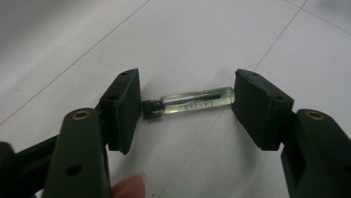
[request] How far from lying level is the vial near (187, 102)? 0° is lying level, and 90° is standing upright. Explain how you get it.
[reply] Ends: right (234, 94); left (142, 108)
Axis, left to right (right, down, forward): x=0.99, y=-0.15, z=0.04
Up: x=0.03, y=-0.34, z=-0.94
Result: 2°
